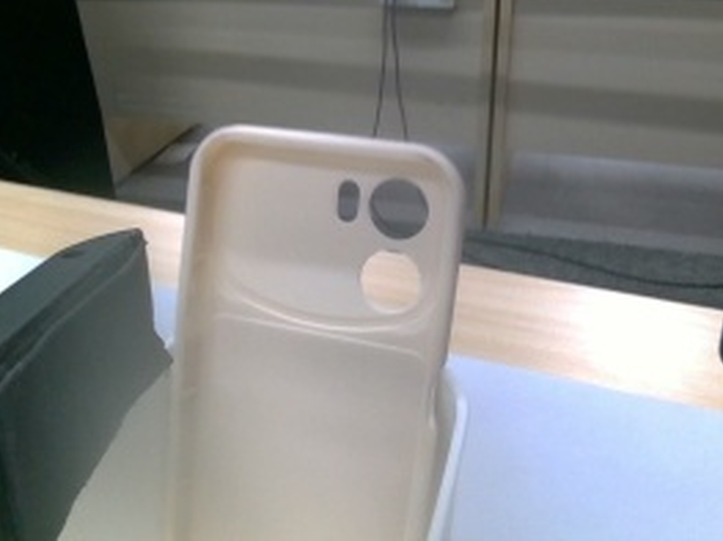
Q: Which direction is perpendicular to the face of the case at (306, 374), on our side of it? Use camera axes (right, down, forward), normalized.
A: [-0.27, 0.17, -0.95]
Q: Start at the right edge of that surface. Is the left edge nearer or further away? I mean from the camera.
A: further away
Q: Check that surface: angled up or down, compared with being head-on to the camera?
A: down
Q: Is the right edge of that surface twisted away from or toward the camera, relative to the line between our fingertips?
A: toward the camera
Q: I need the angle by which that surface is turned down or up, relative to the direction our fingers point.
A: 14 deg up
